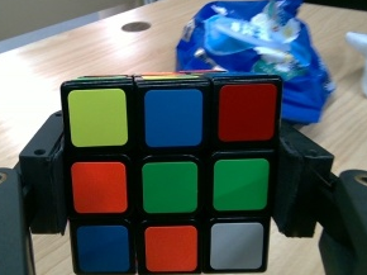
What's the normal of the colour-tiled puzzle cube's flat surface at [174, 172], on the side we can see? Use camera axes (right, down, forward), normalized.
(0.15, 0.24, -0.96)
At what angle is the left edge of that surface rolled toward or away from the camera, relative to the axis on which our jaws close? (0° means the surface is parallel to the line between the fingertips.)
1 degree away
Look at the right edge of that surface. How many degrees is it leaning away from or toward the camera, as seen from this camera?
7 degrees away
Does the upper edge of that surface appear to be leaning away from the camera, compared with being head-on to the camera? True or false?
false
